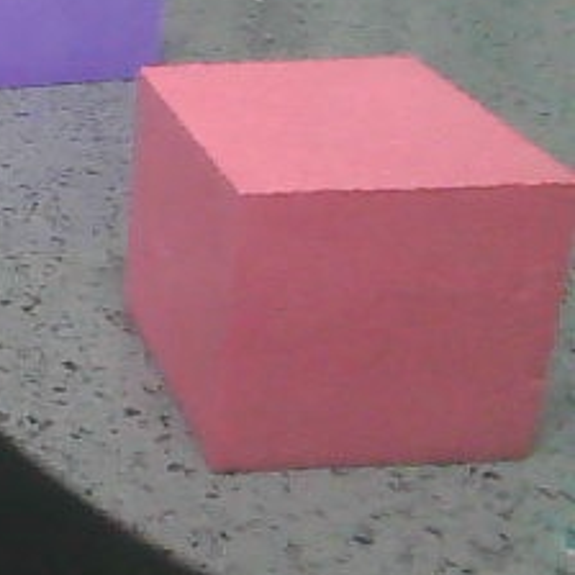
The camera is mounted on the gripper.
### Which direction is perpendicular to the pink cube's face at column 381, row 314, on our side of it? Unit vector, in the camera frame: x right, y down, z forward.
(0.34, 0.51, -0.79)

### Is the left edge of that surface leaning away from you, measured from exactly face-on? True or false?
false

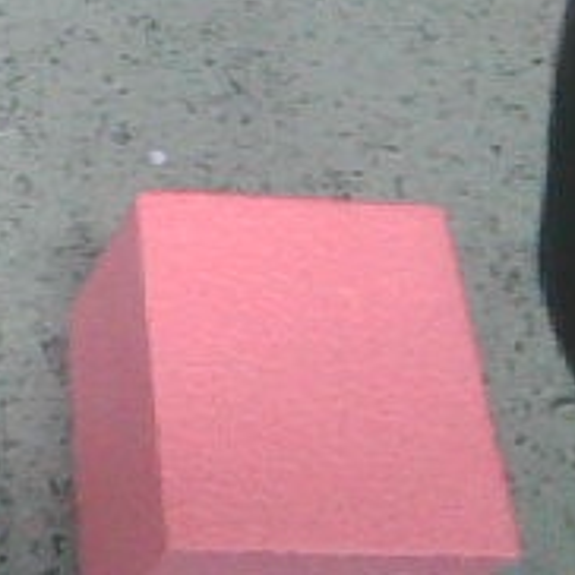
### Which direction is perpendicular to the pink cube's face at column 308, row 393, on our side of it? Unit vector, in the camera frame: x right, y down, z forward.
(0.30, -0.36, -0.88)

